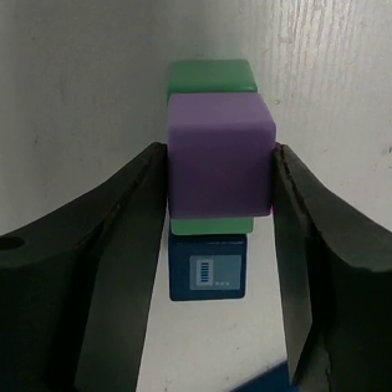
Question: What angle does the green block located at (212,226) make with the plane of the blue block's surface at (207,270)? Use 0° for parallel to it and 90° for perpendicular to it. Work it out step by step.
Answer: Ends: left (171,227); right (253,225)
Axis, right to left (right, down, forward): (-1.00, 0.02, 0.01)
Other normal: (0.00, 0.50, -0.87)
Result: 0°

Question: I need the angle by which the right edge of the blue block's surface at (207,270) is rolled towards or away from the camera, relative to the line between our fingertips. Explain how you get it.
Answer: Normal (right, down, forward): (0.00, 0.50, -0.87)
Line between the fingertips: (1.00, 0.02, -0.09)
Result: Away by 5°

